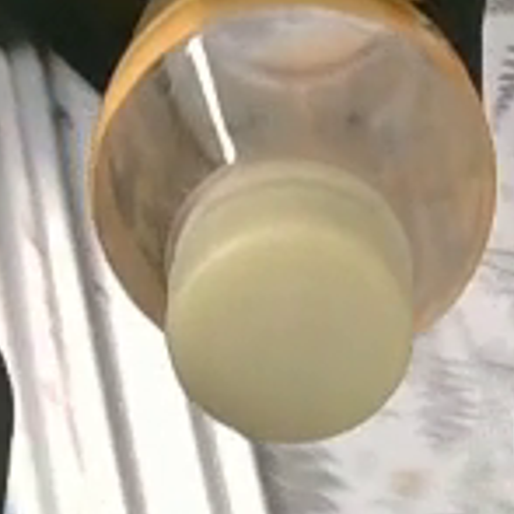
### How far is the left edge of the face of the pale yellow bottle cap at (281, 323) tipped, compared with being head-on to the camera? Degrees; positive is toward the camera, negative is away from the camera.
-1

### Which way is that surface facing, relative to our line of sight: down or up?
Down

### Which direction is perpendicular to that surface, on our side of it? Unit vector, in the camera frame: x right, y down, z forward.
[-0.04, 0.27, -0.96]

